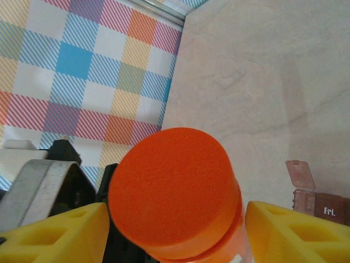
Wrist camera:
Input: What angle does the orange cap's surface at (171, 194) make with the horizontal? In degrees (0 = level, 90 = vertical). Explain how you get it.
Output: Normal (right, down, forward): (-0.22, -0.60, -0.77)
Up: (-0.85, -0.19, -0.48)
Result: 48 deg
